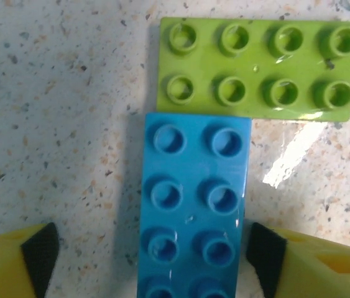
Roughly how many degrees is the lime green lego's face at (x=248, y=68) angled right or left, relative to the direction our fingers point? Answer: 4 degrees left
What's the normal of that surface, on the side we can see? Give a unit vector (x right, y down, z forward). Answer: [0.02, 0.09, -1.00]
